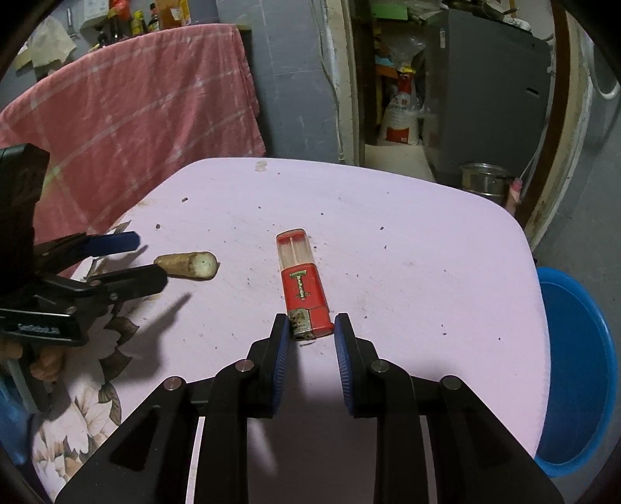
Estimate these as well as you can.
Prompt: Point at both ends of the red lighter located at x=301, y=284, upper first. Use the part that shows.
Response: x=289, y=230 and x=314, y=338

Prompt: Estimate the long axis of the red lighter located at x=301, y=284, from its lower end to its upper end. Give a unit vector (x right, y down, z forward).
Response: [-0.20, -0.69, 0.69]

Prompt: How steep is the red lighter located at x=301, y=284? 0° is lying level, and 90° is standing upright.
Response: 1 degree.

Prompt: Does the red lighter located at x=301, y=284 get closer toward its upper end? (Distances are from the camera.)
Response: No.

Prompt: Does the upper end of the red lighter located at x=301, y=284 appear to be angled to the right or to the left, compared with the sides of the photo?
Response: Left.

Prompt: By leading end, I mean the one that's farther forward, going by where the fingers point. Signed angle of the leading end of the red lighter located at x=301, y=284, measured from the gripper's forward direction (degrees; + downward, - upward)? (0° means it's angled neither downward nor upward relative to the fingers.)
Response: -32

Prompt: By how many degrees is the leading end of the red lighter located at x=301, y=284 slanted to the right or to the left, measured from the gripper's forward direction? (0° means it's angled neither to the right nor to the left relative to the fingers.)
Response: 13 degrees left.

